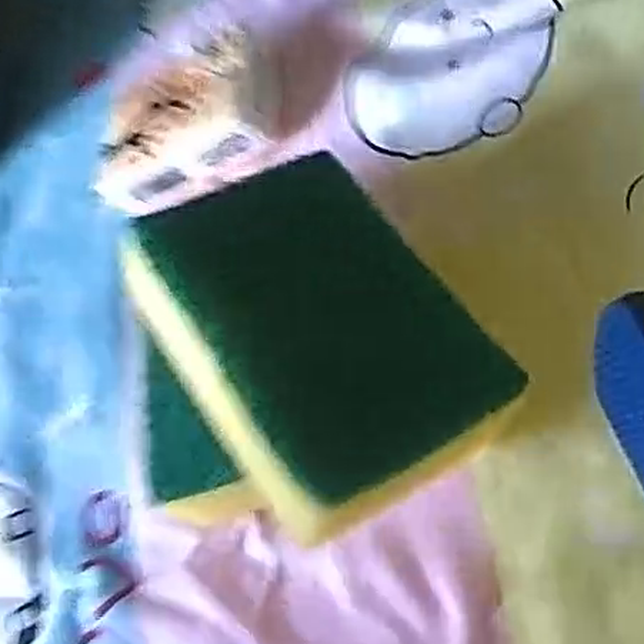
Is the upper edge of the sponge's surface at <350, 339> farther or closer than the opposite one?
Farther.
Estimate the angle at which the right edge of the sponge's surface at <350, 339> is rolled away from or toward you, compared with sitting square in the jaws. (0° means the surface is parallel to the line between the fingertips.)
7° away.
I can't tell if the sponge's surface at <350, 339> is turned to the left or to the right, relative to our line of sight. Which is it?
Right.
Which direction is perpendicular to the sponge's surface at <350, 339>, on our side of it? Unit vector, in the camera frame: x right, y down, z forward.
(0.16, -0.54, -0.82)
